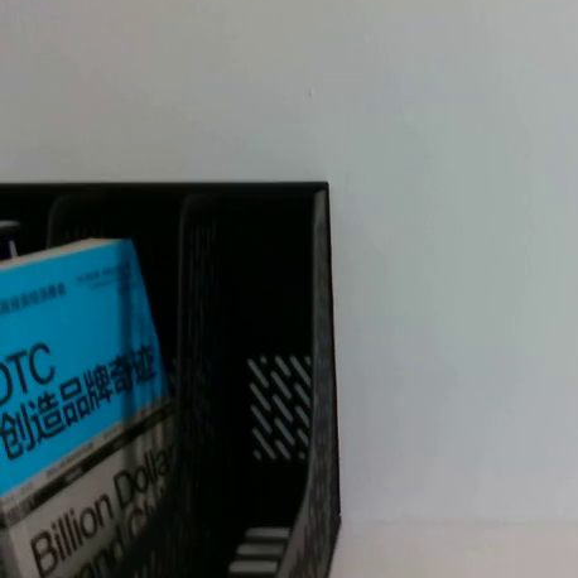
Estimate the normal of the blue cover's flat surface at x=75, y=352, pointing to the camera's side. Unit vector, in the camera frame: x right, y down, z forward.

[0.94, -0.08, -0.32]

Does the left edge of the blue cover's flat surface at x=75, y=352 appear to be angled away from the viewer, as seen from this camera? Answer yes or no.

no

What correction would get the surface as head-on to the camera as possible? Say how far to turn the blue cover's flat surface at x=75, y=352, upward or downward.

turn it 5 degrees down

